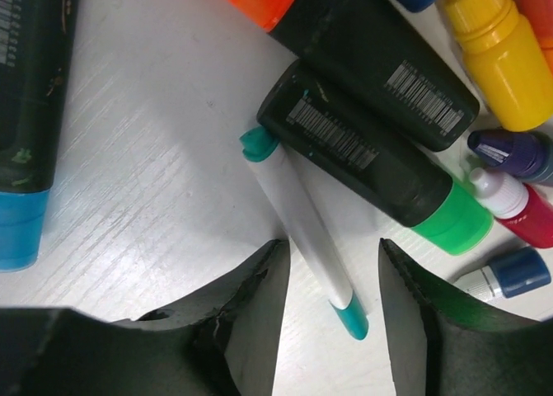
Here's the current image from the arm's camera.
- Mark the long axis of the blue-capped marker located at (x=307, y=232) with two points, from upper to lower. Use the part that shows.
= (x=251, y=130) and (x=366, y=337)
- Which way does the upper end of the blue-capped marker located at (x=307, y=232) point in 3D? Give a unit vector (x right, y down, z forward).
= (-0.43, -0.75, -0.51)
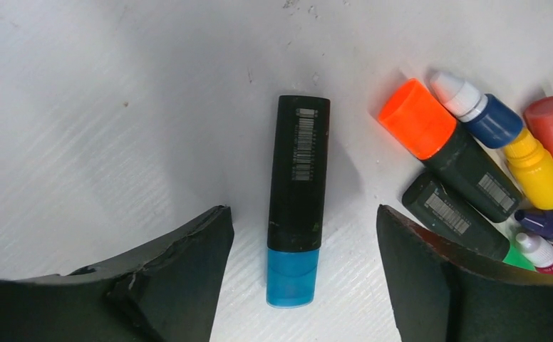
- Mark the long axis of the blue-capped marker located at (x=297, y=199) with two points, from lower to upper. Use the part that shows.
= (x=287, y=308) and (x=306, y=96)
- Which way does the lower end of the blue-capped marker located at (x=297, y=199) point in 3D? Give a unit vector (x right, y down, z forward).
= (-0.07, 0.98, 0.17)
